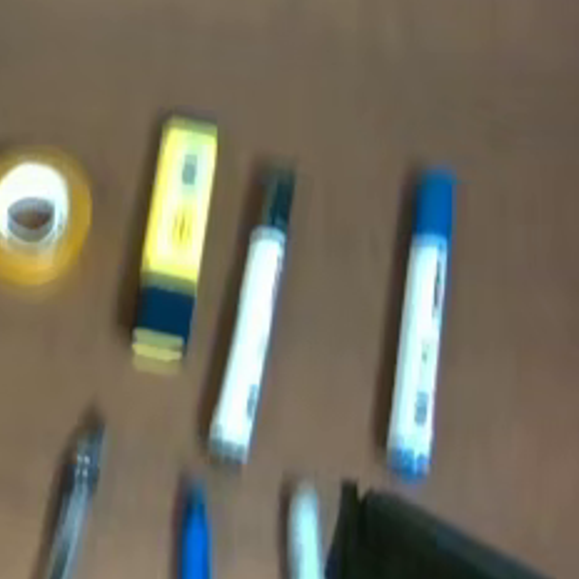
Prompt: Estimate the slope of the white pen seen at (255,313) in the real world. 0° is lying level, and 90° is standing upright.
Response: 1°

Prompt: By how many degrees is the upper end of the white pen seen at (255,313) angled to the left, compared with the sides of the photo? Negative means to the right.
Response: -11

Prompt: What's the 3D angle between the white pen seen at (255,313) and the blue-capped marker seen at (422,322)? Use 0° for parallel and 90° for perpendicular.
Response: 1°

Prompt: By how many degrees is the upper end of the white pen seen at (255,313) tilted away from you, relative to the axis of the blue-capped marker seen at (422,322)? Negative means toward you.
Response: 1

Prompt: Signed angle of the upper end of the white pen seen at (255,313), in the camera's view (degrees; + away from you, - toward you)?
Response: 23

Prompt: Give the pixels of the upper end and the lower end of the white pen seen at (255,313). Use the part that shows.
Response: (283,168) and (226,459)

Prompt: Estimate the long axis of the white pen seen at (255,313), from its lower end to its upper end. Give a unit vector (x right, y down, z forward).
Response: x=0.16, y=-0.90, z=0.41

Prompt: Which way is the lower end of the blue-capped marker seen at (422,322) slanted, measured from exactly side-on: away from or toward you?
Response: toward me

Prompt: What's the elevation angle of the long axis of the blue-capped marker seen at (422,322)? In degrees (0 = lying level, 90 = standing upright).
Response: 0°

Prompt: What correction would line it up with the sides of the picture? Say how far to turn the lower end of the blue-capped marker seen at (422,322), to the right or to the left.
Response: turn it 7° to the right

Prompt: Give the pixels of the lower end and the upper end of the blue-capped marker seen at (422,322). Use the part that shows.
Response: (404,476) and (439,170)

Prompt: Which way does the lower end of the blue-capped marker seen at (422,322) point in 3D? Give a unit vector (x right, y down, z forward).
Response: x=-0.16, y=0.90, z=-0.40

